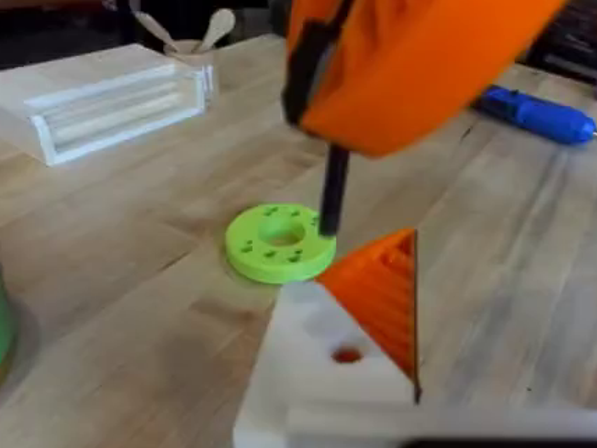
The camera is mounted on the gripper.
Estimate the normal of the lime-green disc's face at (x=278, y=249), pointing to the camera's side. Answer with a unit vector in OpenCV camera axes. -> (-0.03, -0.80, -0.59)
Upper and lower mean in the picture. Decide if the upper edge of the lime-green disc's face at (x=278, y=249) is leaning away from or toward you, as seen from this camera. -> Away from me.
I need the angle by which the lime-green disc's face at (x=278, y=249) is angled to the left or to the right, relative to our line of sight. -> 6 deg to the left.
